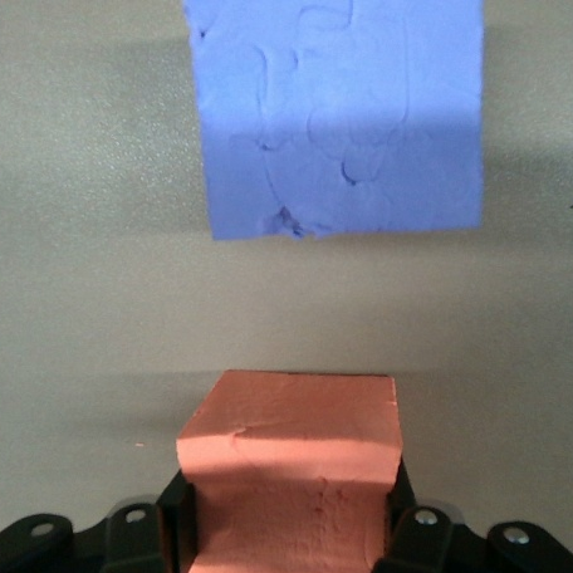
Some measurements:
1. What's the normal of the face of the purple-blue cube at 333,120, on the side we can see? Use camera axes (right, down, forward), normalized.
x=-0.05, y=0.21, z=-0.98
